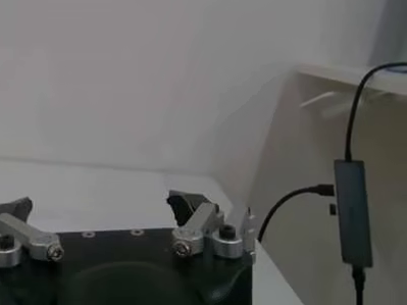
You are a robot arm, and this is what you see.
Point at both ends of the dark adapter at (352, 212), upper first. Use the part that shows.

(348, 160) and (357, 267)

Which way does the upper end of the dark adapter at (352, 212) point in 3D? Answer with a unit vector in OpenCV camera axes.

(-0.04, -1.00, -0.04)

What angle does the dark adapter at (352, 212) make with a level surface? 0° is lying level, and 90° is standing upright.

70°

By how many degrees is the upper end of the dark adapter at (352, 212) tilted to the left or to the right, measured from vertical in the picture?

5° left

